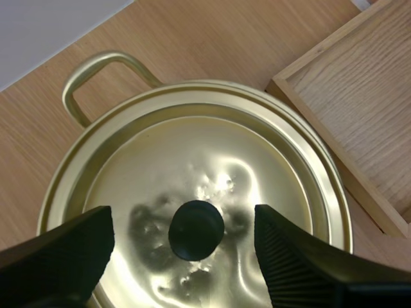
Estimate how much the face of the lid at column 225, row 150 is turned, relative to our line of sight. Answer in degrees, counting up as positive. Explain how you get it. Normal (right, down, forward): [-0.02, -0.17, -0.99]
Result: 11
